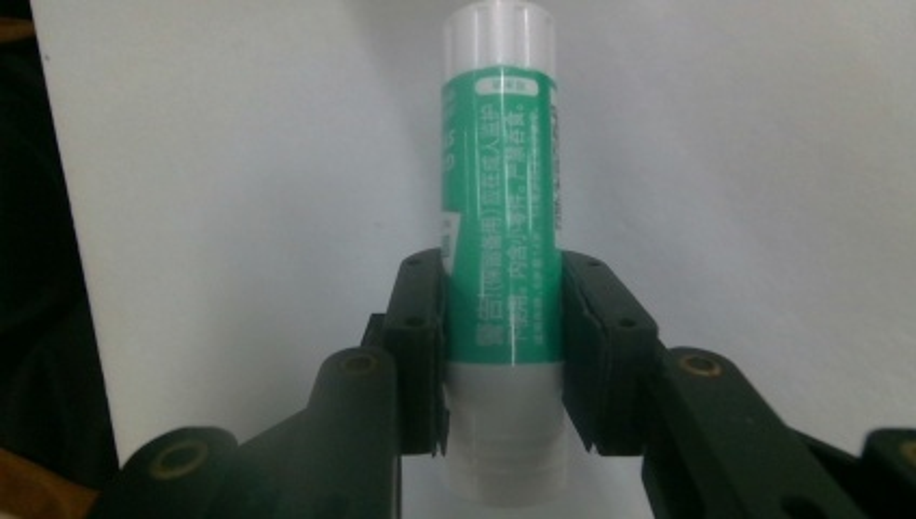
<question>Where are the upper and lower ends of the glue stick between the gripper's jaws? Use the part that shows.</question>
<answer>(501, 0) and (506, 505)</answer>
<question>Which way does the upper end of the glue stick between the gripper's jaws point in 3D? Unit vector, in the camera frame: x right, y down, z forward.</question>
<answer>[-0.01, -1.00, 0.03]</answer>
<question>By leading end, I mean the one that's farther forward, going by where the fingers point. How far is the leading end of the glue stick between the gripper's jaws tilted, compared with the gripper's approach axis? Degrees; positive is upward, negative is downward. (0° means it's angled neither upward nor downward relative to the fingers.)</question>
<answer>71</answer>
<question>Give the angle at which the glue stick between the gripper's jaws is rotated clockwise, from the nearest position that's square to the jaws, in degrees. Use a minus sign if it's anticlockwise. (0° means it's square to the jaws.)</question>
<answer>-1</answer>
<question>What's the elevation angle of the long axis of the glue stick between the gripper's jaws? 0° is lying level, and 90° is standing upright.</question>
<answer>9°</answer>
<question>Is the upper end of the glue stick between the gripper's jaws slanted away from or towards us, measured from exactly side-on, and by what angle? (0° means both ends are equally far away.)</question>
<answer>away by 3°</answer>
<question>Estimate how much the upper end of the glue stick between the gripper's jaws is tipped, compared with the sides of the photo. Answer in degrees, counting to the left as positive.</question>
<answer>1</answer>
